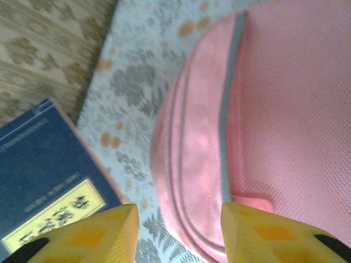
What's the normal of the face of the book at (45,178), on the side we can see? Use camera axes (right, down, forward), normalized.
x=0.10, y=-0.09, z=-0.99

